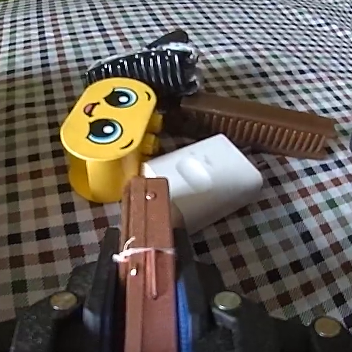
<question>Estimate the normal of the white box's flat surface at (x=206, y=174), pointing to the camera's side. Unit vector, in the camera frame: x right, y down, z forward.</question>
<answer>x=0.14, y=-0.62, z=-0.78</answer>
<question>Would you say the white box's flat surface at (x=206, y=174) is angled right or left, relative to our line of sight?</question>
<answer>Right</answer>
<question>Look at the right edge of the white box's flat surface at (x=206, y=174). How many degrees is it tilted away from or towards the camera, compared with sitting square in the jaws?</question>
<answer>Away from the camera by 3 degrees</answer>
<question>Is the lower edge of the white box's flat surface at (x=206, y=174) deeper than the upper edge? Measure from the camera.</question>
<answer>No</answer>
